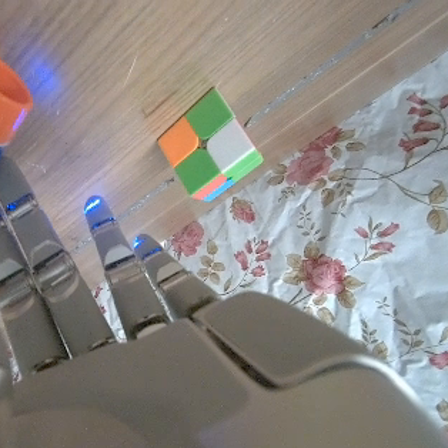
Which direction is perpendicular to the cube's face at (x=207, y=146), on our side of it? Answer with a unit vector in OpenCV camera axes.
x=-0.22, y=-0.03, z=-0.98

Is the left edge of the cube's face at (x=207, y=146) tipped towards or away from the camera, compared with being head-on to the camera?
Away.

